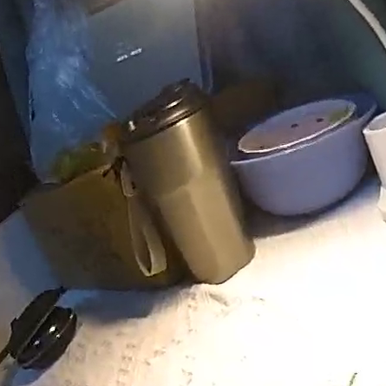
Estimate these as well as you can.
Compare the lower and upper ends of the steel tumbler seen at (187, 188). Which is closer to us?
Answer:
the upper end
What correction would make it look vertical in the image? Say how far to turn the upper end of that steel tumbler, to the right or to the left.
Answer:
turn it to the right by 24 deg
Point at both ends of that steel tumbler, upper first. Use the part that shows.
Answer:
(149, 97) and (231, 277)
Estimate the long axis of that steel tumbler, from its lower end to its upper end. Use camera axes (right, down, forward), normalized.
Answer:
(-0.44, -0.84, -0.31)
